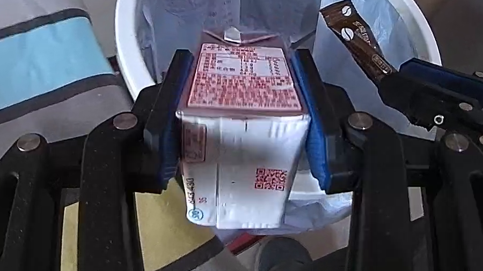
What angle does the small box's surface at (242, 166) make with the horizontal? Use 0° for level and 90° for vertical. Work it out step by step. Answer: Normal (right, down, forward): (-0.02, 0.64, -0.77)
Up: (0.25, -0.35, -0.90)
Result: 62 deg
